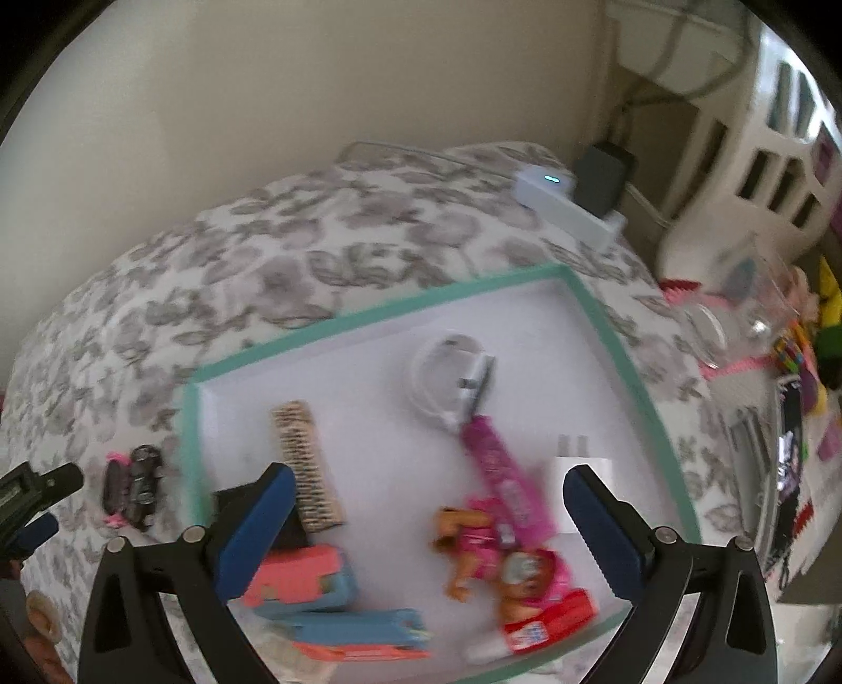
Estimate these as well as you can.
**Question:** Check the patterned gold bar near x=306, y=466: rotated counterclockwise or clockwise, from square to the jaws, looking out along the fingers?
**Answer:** counterclockwise

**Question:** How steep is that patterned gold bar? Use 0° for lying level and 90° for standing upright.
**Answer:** 1°

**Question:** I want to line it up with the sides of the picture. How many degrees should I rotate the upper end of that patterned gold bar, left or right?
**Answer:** turn it 17° right

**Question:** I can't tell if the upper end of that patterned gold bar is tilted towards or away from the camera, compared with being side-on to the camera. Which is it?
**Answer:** away

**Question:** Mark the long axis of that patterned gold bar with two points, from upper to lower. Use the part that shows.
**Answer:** x=288, y=402 and x=328, y=530

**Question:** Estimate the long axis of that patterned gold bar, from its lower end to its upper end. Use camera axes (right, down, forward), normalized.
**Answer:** x=-0.39, y=-0.79, z=0.48

